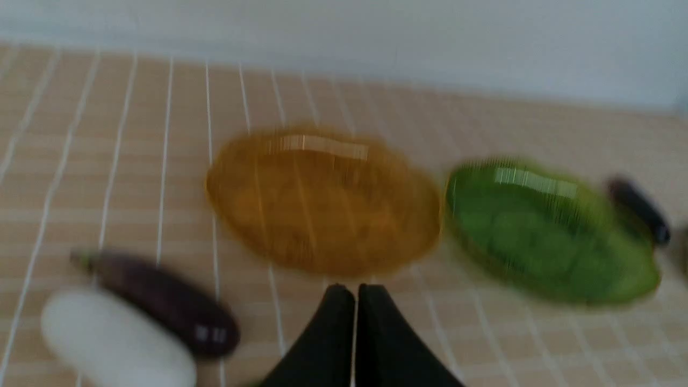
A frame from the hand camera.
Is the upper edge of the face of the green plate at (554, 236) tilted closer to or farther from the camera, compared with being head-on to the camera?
Farther
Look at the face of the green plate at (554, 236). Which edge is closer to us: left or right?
Left
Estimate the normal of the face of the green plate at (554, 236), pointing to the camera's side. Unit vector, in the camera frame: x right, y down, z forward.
(0.19, -0.54, -0.82)
